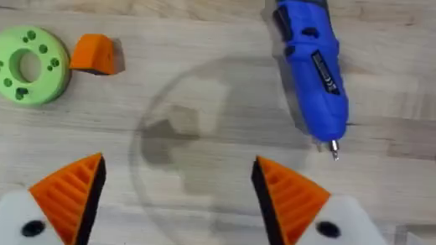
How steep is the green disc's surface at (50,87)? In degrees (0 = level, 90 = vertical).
1 degree
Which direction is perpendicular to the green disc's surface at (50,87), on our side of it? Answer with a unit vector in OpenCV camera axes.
[0.10, 0.10, -0.99]
